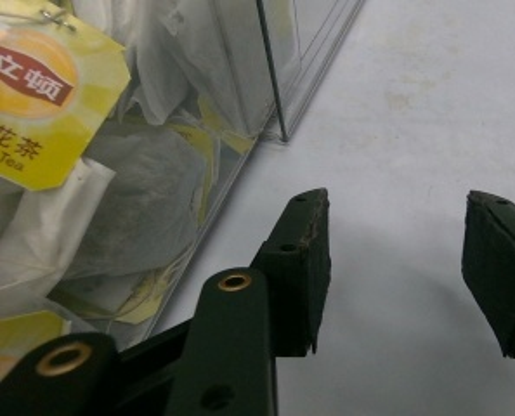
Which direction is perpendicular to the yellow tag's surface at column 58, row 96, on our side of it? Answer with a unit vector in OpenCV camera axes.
(0.09, 0.08, -0.99)
